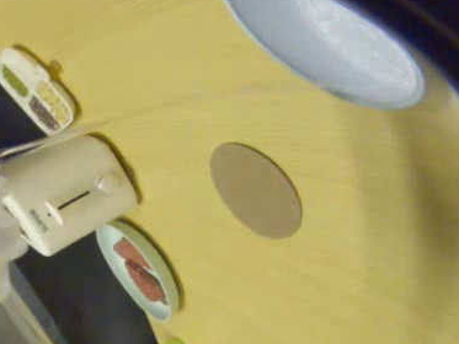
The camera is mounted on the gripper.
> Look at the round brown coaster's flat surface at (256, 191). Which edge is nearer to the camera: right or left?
Right.
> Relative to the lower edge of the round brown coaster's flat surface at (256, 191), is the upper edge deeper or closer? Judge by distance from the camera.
Closer.
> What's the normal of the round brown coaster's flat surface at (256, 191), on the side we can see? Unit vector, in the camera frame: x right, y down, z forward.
x=-0.72, y=0.39, z=-0.58
